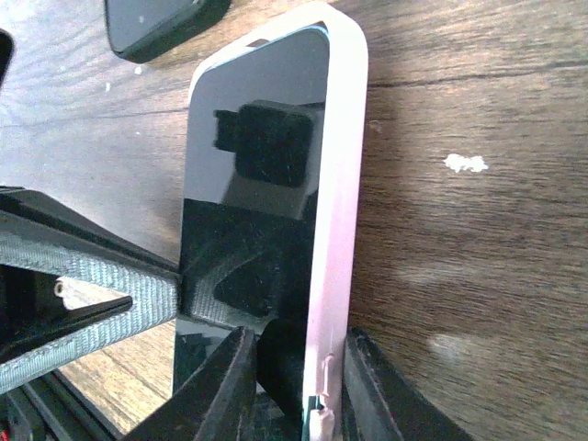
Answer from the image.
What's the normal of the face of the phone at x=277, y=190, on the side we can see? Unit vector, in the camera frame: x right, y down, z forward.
x=-0.73, y=-0.02, z=-0.69
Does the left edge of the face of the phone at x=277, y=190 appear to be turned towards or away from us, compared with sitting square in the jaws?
Away from us
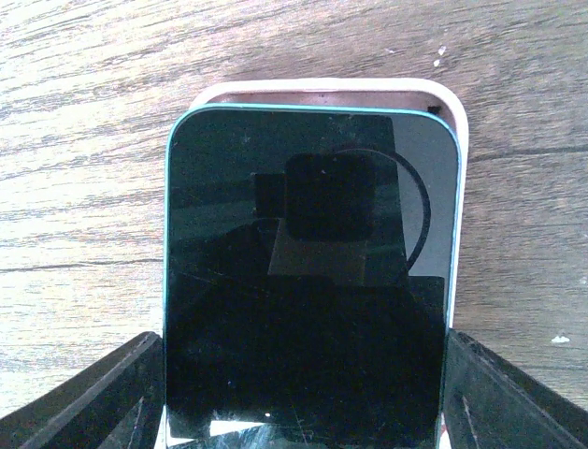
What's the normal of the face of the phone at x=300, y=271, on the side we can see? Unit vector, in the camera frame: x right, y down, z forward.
x=-0.09, y=0.04, z=-0.99
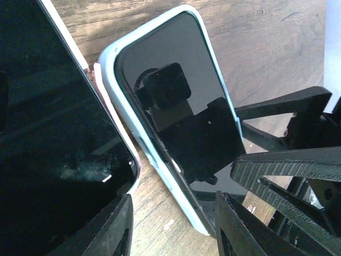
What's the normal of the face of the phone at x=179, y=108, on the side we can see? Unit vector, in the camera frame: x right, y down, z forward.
x=0.68, y=0.08, z=-0.73
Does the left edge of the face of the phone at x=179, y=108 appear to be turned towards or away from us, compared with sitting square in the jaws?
Towards us
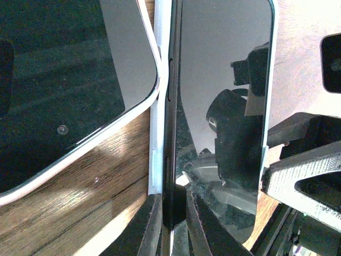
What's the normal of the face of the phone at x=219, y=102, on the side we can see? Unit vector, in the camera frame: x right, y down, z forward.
x=0.54, y=0.14, z=-0.83
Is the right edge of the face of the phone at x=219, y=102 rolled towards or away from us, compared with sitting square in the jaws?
Away from us
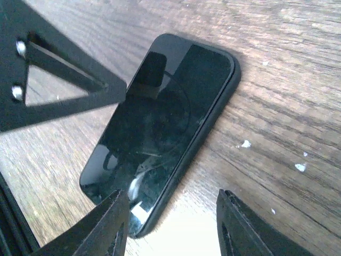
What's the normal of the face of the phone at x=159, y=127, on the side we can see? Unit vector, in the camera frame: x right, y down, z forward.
x=-0.45, y=-0.20, z=-0.87
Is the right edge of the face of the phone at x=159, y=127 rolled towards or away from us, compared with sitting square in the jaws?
Towards us
